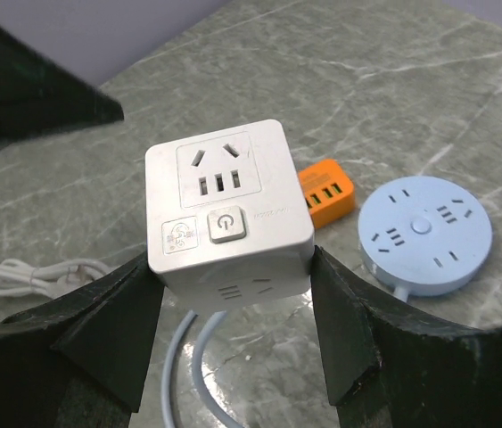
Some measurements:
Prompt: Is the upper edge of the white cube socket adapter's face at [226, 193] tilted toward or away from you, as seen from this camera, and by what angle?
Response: 32° away

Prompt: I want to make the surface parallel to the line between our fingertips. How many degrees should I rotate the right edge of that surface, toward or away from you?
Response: turn it 7° away from me

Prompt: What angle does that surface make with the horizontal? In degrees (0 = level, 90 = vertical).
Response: 9°

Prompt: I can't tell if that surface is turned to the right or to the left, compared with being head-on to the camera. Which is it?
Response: left

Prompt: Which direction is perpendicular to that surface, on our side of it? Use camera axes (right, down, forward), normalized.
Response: [-0.12, -0.48, -0.87]

